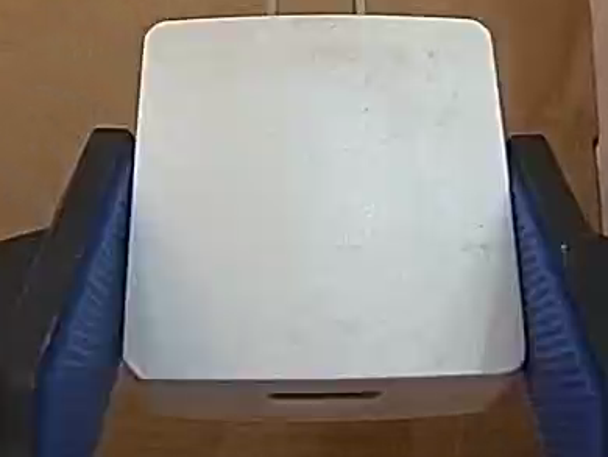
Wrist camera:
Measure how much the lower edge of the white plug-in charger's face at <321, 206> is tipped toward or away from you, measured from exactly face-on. Toward by 19°.
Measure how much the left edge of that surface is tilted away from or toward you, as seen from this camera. Toward by 1°.
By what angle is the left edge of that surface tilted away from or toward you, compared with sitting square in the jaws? 0°.
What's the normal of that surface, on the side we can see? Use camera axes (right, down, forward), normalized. [0.00, -0.30, -0.95]
